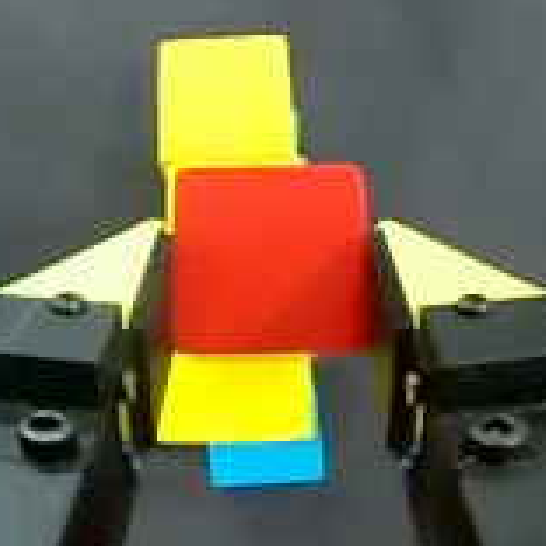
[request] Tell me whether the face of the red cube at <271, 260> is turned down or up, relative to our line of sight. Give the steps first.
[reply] Normal (right, down, forward): x=-0.04, y=-0.15, z=-0.99
Result: up
